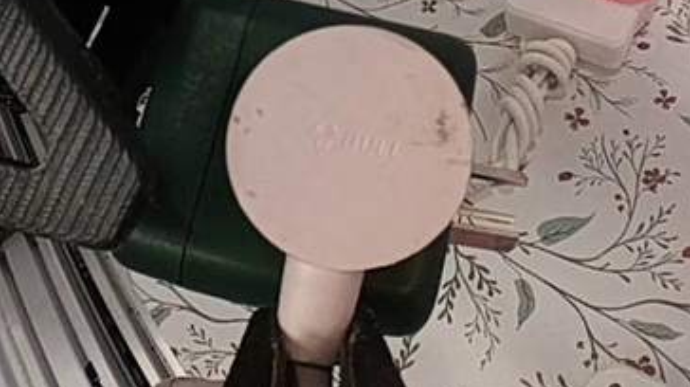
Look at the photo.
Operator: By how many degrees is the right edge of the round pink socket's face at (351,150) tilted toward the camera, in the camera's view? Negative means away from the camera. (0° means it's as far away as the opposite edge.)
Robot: -2
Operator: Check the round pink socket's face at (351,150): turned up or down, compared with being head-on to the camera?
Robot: up
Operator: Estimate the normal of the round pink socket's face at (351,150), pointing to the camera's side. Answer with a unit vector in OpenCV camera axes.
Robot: x=0.03, y=-0.08, z=-1.00
